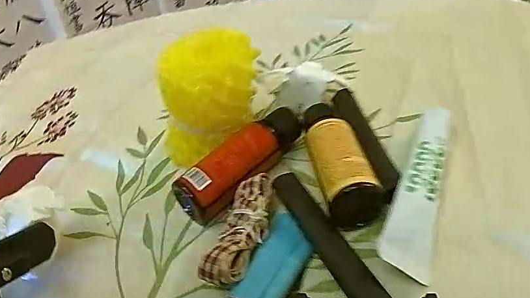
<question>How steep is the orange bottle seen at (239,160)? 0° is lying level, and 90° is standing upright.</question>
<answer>2°</answer>
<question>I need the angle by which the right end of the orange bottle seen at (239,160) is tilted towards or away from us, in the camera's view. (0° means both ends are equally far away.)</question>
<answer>26° away from us</answer>
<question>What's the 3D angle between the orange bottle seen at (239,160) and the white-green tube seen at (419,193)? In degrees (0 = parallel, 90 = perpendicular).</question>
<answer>19°</answer>
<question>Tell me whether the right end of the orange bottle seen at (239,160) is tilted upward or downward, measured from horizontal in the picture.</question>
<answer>Upward</answer>
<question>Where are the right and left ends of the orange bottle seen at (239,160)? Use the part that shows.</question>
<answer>(298,113) and (183,208)</answer>
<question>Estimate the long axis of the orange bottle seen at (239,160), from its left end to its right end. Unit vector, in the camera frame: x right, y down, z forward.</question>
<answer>[0.68, -0.55, 0.49]</answer>
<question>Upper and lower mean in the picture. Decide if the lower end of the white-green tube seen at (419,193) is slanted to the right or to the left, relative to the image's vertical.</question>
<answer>To the left</answer>
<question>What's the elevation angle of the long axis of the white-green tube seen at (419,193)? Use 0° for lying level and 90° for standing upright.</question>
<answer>2°</answer>
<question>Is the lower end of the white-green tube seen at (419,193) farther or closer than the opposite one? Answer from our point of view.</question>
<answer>Closer</answer>
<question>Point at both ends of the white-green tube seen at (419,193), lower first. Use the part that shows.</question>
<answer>(399,279) and (438,107)</answer>
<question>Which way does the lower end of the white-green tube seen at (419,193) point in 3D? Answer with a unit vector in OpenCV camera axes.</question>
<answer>[-0.41, 0.67, -0.62]</answer>
